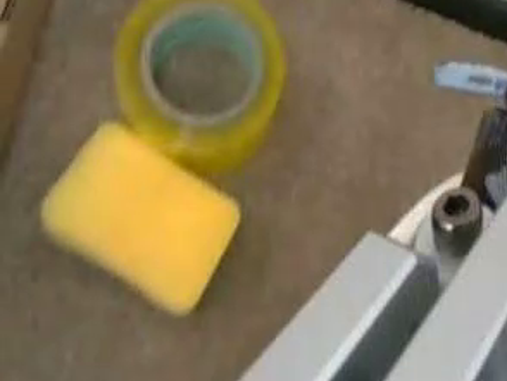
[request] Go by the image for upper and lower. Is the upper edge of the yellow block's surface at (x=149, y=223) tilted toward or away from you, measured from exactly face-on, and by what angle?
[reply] 9 degrees away.
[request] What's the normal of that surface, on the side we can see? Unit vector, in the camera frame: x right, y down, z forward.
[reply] [0.11, -0.19, -0.98]
